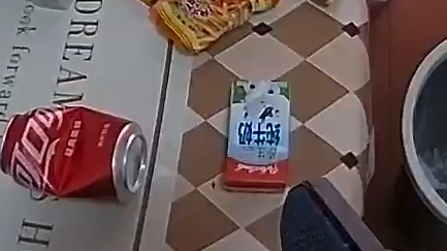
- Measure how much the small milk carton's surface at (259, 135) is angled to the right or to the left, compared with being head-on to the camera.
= 0 degrees
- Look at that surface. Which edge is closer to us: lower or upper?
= lower
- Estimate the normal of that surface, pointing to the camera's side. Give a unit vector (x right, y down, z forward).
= x=-0.06, y=-0.35, z=-0.93
